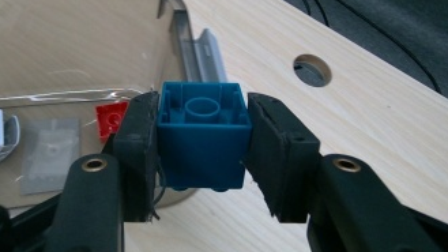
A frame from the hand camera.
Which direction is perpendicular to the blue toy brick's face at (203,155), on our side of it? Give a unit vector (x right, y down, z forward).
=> (0.08, 0.49, -0.87)
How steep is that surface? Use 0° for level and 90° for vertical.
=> 54 deg.
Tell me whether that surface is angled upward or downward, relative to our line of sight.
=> Down.
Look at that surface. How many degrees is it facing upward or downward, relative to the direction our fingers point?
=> 6 deg down.
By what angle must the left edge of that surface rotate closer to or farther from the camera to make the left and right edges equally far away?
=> Turn it 1 deg farther from the camera.
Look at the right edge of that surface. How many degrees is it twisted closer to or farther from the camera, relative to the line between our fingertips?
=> 3 deg closer.
